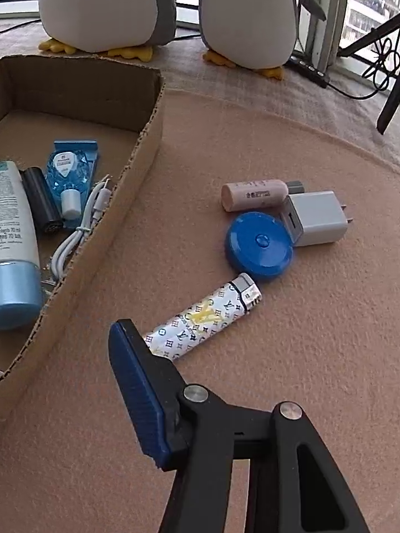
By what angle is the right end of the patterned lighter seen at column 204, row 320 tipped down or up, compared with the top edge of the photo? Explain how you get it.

Ends: right column 256, row 284; left column 151, row 352
Result: 33° up

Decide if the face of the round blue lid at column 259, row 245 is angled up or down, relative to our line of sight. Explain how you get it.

Normal (right, down, forward): [0.19, -0.45, -0.87]
Result: up

